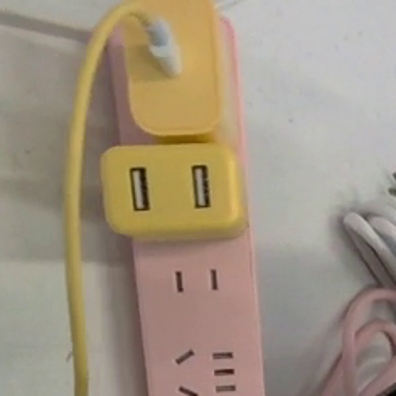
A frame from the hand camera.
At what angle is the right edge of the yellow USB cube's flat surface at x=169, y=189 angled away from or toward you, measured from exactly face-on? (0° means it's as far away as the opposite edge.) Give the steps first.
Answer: Normal (right, down, forward): x=-0.13, y=-0.05, z=-0.99
Result: Toward by 10 deg
